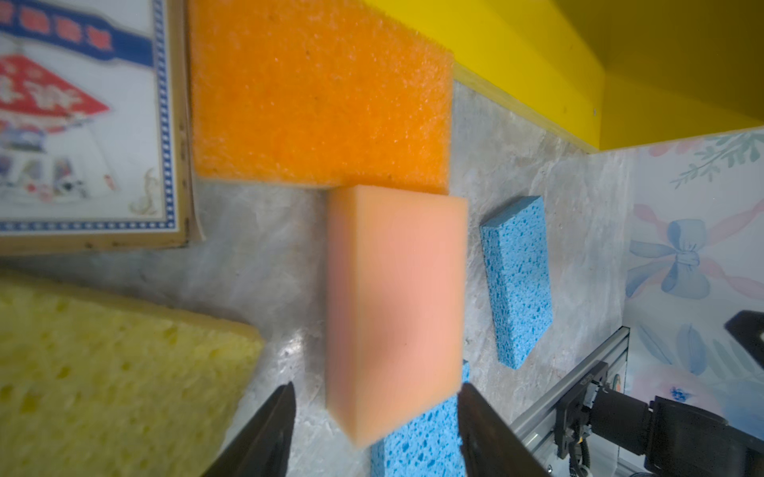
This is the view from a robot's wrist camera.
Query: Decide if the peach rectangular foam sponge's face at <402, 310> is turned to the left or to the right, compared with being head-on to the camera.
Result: Right.
